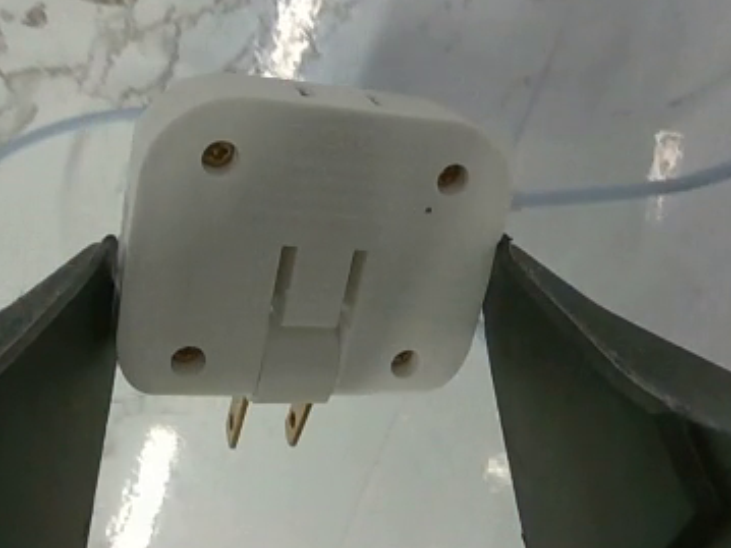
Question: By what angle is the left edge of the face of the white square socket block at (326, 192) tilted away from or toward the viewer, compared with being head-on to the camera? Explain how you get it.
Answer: Normal (right, down, forward): x=0.25, y=0.50, z=-0.83
Result: Toward by 14°.

